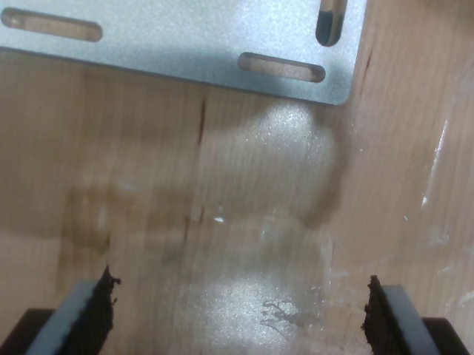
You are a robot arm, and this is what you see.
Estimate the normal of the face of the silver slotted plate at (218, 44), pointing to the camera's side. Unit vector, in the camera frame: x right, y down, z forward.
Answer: [0.10, 0.18, -0.98]
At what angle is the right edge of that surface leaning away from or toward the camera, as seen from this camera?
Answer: 4° away
